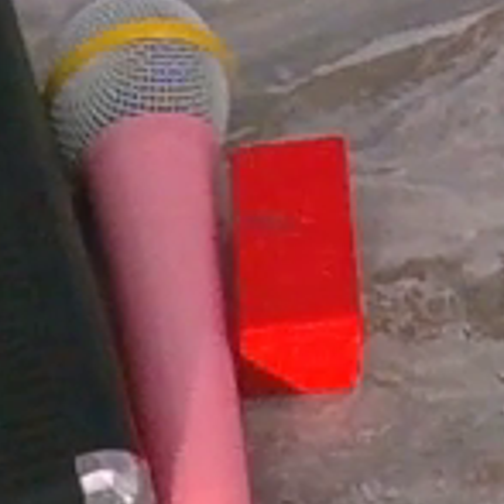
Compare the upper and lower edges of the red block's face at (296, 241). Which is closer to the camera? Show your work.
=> Normal (right, down, forward): [-0.02, -0.62, -0.78]
Result: lower
